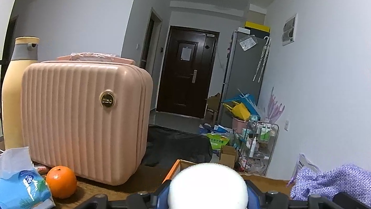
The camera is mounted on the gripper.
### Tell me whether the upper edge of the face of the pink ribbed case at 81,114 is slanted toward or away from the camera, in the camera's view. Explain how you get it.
Normal (right, down, forward): [-0.07, 0.13, -0.99]
Result: toward

